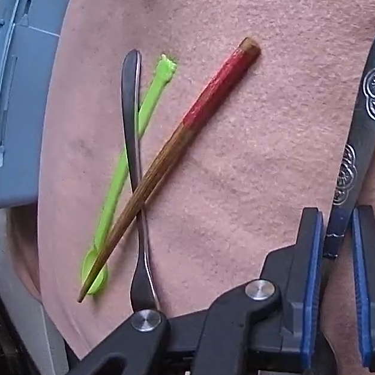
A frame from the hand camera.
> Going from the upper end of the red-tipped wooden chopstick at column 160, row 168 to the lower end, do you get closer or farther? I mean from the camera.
farther
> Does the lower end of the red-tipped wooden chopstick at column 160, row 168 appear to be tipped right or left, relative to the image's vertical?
left
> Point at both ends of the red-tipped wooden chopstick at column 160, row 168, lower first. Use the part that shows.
column 77, row 300 and column 256, row 42
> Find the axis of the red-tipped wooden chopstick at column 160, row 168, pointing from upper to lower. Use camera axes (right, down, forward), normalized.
[-0.50, 0.62, 0.60]
